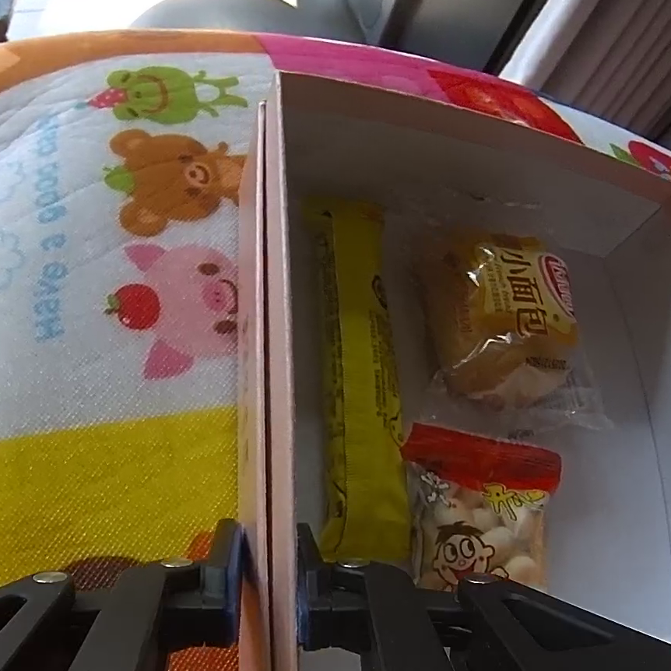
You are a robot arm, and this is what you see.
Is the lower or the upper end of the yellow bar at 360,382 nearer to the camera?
the lower end
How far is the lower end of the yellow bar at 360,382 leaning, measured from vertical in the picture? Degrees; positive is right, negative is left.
4
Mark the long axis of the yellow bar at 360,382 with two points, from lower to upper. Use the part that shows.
368,565 and 345,199
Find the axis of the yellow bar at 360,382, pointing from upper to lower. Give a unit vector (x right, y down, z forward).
x=0.05, y=0.90, z=-0.43
